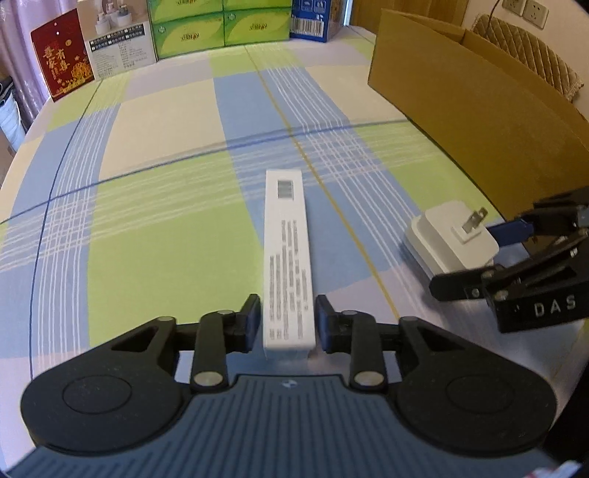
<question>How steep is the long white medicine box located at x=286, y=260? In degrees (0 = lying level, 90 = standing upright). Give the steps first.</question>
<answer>Ends: lower x=288, y=351; upper x=284, y=169
Axis, upper to lower (right, down, forward): (0.04, 0.82, -0.57)
Up: (0.07, -0.52, -0.85)
Result: 3 degrees</answer>
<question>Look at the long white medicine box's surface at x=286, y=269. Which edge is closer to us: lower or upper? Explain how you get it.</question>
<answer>Normal (right, down, forward): (0.04, -0.57, -0.82)
Result: lower</answer>
